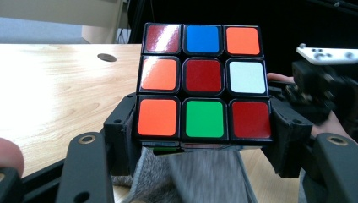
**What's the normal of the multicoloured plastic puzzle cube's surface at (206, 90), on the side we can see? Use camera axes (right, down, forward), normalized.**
[-0.03, -0.30, -0.95]

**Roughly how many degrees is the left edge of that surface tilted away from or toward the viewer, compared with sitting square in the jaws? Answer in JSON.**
{"direction": "away", "degrees": 2}

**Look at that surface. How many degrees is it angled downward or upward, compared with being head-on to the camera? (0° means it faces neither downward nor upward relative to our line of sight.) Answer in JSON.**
{"direction": "up", "degrees": 21}

